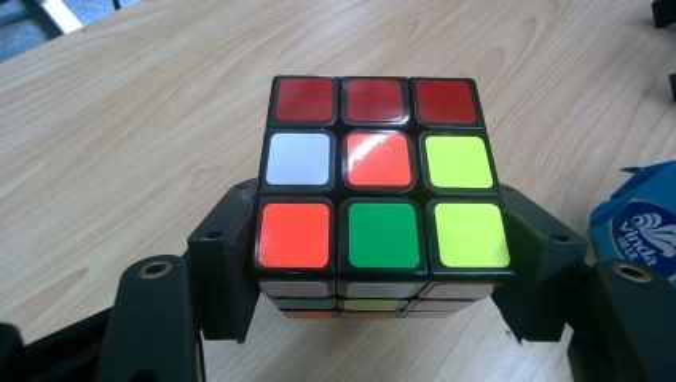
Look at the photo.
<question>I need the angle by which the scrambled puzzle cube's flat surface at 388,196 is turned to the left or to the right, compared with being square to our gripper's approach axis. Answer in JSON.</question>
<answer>{"direction": "none", "degrees": 0}</answer>
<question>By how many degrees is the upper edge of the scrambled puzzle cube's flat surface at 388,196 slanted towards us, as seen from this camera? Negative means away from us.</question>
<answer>-24</answer>
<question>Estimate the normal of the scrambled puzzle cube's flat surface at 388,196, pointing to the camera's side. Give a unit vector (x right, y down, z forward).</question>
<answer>x=0.00, y=-0.42, z=-0.91</answer>
